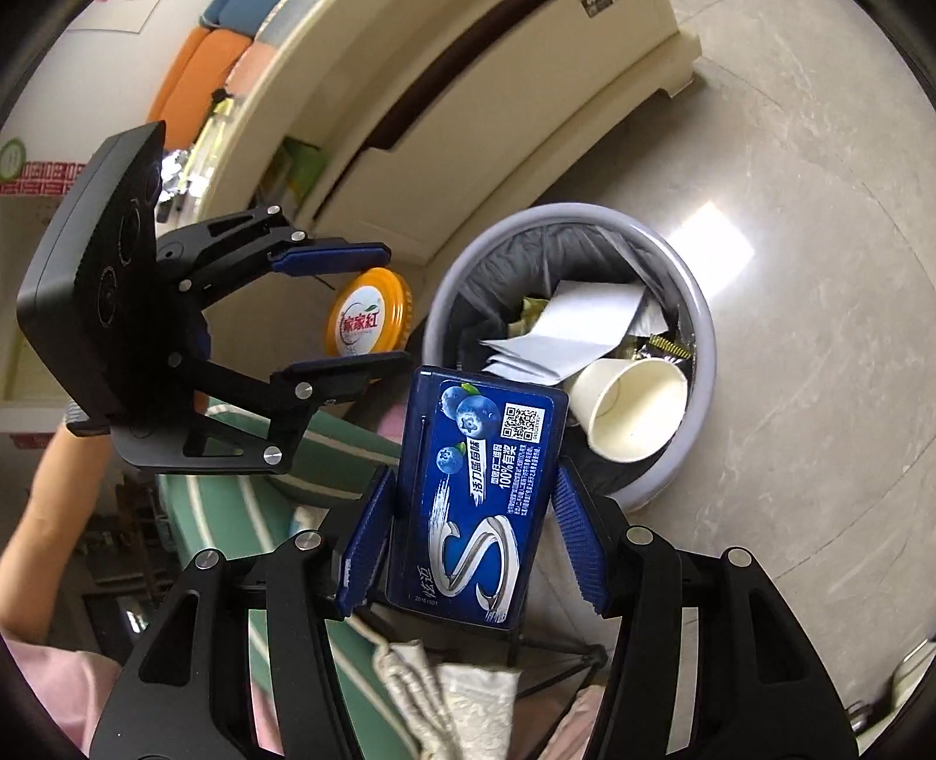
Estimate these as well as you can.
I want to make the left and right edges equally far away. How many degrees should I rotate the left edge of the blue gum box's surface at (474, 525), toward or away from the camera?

turn it 7° toward the camera

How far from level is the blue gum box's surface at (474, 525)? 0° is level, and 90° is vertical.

29°

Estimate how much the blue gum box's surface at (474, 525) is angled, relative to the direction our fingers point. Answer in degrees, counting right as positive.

-8

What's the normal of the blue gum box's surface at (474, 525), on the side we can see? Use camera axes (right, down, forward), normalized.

(-0.14, -0.02, -0.99)

